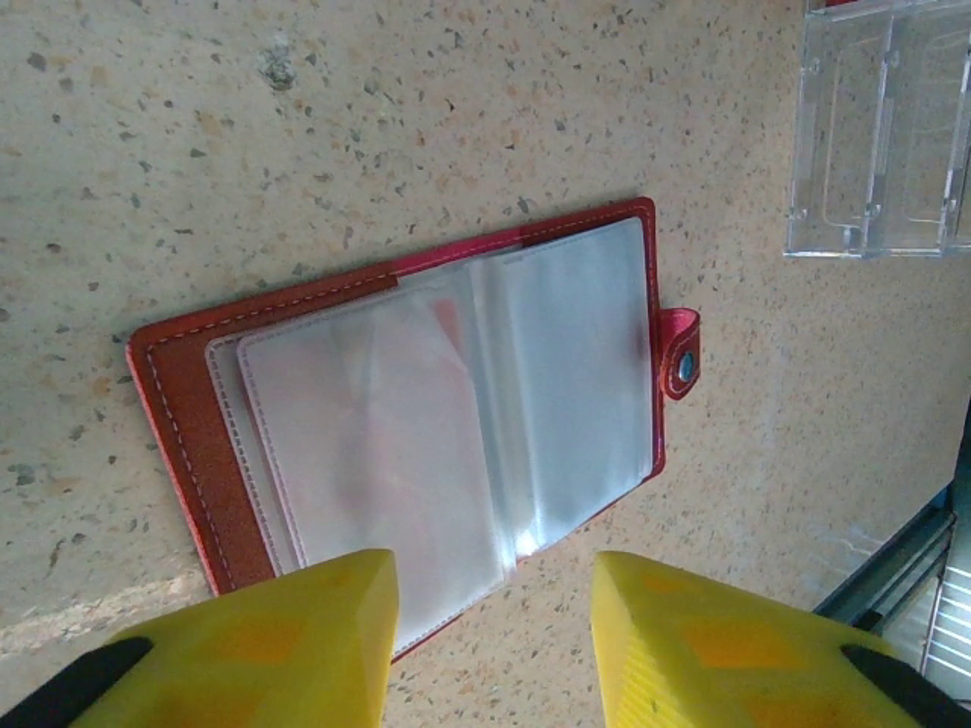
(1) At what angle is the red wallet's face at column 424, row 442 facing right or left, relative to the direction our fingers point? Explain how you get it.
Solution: Normal (right, down, forward): [0.58, 0.18, -0.80]
Fingers: [0.02, -0.46, 0.89]
Result: 37° right
